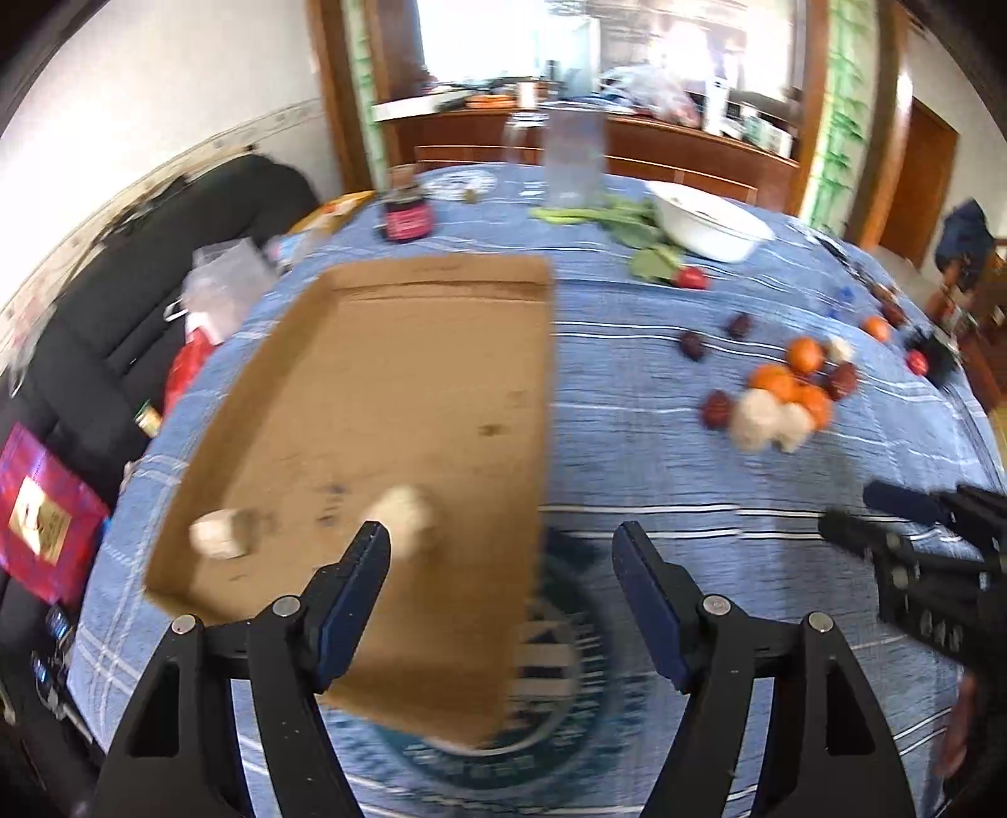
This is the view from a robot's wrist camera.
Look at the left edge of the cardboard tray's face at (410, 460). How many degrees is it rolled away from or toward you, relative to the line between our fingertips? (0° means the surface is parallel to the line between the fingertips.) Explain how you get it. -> Normal (right, down, forward): [-0.04, -0.64, -0.77]
Line between the fingertips: [1.00, 0.01, 0.02]
Result: 4 deg away
